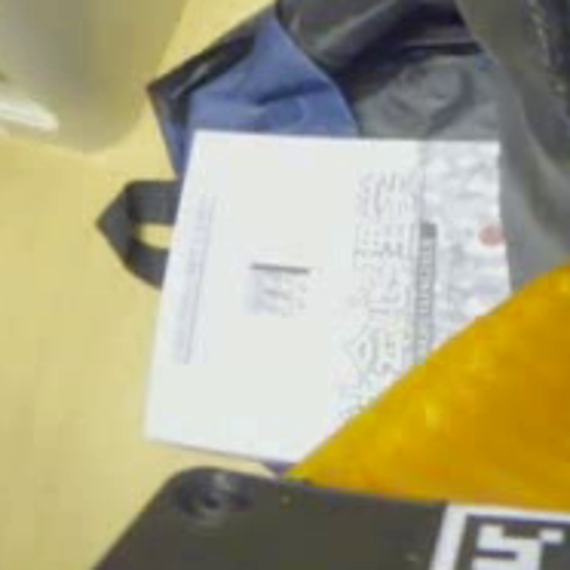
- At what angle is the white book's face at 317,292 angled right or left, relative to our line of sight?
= Left by 23°.
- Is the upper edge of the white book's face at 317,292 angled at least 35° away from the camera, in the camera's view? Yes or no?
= No.
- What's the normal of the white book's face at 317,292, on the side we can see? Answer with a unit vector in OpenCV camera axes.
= (-0.40, -0.31, -0.86)
